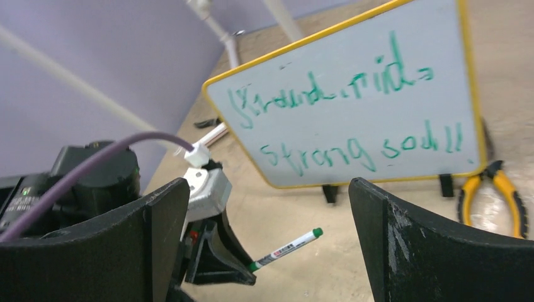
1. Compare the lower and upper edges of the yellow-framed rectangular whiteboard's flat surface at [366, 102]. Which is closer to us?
Upper.
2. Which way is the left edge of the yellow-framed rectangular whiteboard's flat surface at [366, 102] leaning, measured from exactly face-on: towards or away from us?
Away.
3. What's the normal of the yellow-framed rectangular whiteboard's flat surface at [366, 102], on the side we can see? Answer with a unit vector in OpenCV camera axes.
[-0.39, 0.66, -0.64]
